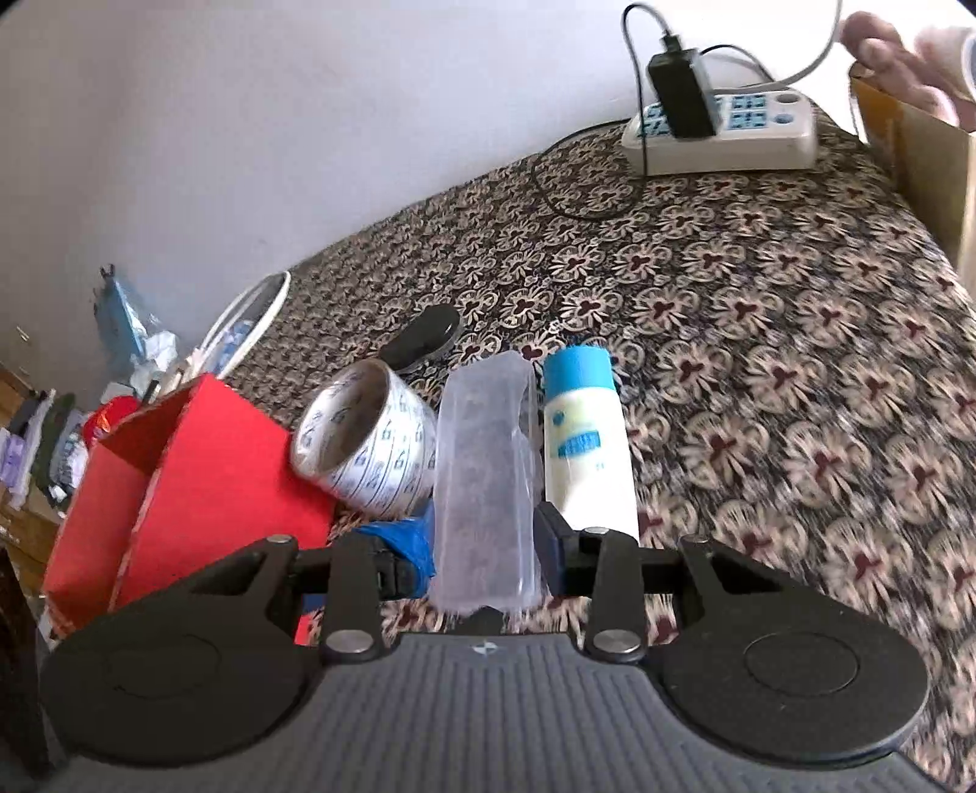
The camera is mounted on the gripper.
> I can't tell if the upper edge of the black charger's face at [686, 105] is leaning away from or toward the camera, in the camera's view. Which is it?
toward the camera
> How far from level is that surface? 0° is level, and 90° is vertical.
89°
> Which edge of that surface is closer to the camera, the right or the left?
the right edge
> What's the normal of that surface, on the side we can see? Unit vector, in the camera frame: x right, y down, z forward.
(-0.42, 0.84, -0.33)
